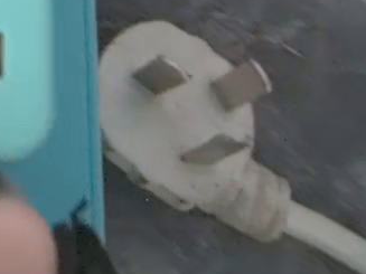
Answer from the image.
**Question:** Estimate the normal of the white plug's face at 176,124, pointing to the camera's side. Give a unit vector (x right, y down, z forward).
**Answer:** (0.28, 0.14, -0.95)

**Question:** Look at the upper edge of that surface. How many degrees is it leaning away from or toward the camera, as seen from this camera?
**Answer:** Toward by 7 degrees

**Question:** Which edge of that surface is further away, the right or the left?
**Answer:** Right

